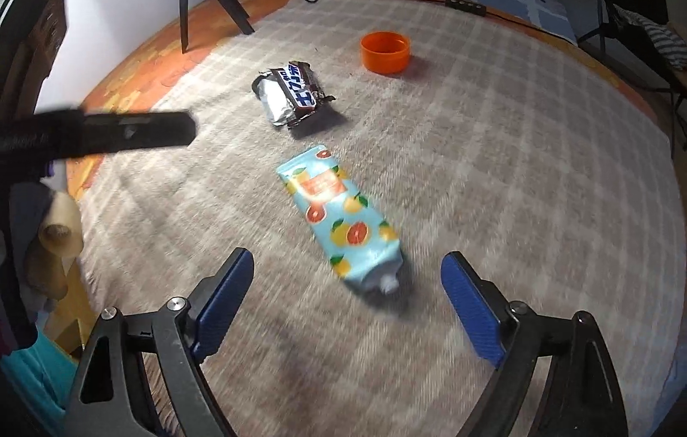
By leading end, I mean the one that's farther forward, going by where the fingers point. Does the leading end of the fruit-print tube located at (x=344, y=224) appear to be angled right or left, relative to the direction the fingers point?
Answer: Left.
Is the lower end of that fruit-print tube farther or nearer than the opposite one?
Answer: Nearer.
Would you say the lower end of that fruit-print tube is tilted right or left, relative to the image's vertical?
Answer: Right.
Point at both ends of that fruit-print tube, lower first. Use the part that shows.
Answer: (x=393, y=292) and (x=296, y=154)
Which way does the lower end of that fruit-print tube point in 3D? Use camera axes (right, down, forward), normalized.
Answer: x=0.50, y=0.71, z=-0.49
